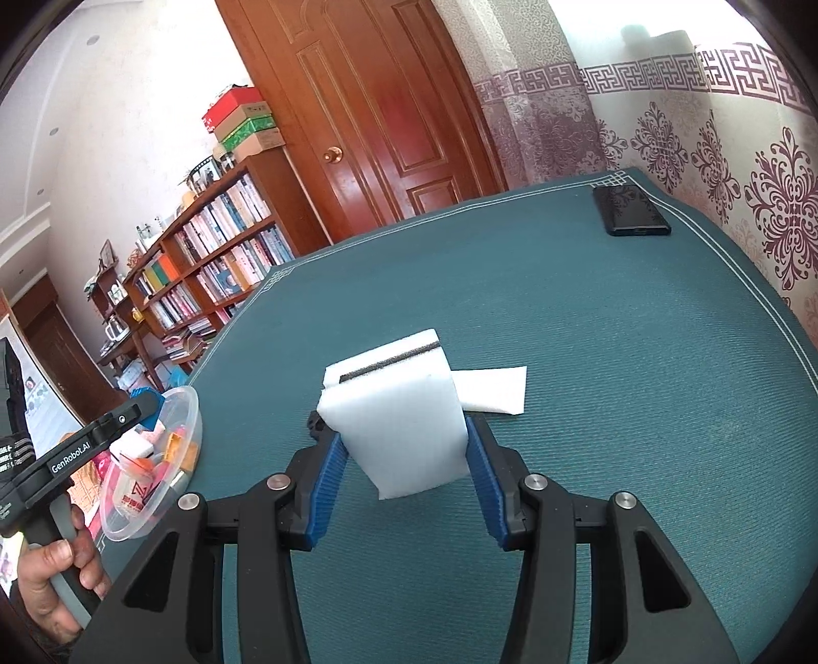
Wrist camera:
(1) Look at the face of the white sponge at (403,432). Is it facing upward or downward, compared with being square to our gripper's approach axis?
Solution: Down.
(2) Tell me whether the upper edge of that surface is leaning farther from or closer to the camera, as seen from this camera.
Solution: Closer.
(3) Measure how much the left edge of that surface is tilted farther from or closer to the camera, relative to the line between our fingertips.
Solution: Closer by 3 degrees.
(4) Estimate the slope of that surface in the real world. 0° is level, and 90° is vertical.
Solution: 78 degrees.
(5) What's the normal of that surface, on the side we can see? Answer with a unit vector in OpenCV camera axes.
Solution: (0.07, 0.40, -0.92)
